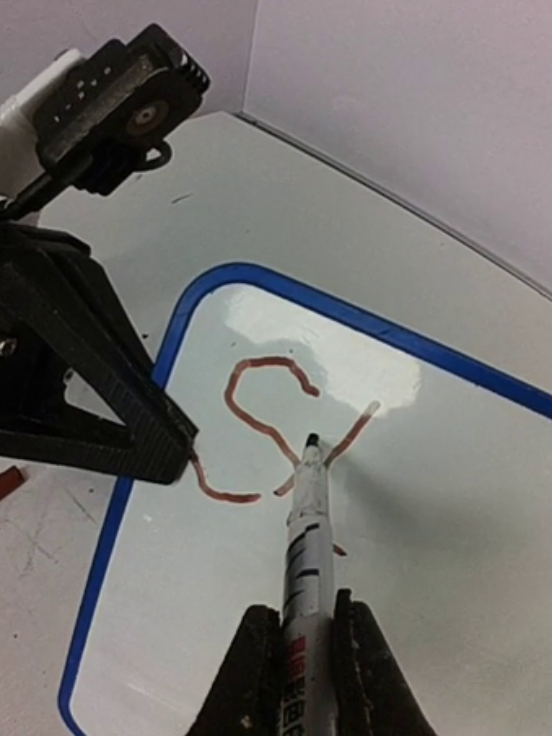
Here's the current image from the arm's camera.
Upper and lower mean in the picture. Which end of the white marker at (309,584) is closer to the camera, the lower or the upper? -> Lower.
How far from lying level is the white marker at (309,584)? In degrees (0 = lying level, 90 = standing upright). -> 23 degrees.
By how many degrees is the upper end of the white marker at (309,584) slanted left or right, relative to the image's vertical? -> 1 degree right.
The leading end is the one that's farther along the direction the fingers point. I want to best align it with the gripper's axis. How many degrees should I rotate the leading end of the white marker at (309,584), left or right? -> Turn it 1 degree left.
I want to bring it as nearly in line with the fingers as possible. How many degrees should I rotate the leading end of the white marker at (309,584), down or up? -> Turn it 6 degrees up.
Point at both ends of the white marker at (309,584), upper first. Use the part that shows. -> (311,433) and (307,735)
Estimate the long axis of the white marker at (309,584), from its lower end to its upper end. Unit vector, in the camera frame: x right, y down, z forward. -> x=0.06, y=-0.39, z=0.92
